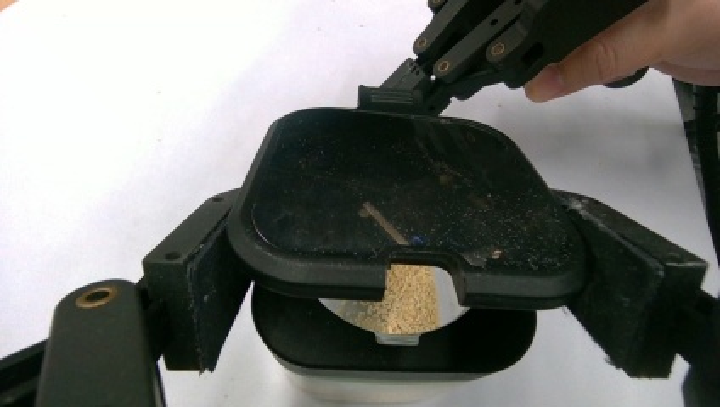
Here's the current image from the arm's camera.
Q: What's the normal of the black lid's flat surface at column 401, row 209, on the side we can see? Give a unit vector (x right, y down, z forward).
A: x=0.09, y=-0.69, z=-0.72
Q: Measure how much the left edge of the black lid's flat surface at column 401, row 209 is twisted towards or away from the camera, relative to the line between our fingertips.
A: Towards by 5 deg
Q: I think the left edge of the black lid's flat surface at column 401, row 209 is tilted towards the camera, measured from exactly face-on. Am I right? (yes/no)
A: Yes
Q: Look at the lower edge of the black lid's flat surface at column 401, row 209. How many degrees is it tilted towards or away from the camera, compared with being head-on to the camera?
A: Towards by 43 deg
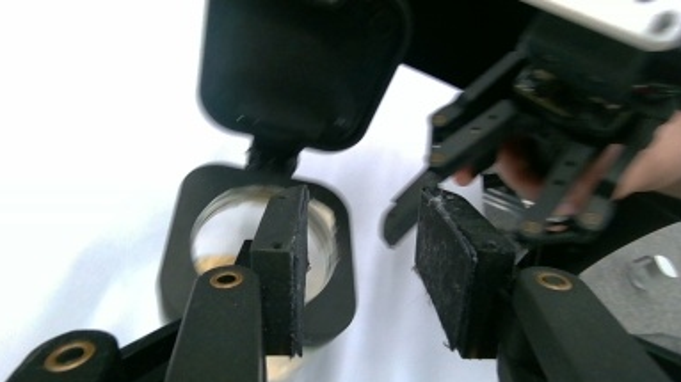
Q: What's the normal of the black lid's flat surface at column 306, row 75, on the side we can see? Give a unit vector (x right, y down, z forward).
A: x=0.06, y=0.71, z=-0.70
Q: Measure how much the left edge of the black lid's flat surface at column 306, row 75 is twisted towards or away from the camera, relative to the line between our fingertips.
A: Towards by 2 deg
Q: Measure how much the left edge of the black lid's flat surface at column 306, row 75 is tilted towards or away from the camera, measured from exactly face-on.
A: 0 deg
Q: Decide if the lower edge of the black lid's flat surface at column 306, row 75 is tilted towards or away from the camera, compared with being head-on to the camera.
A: Away
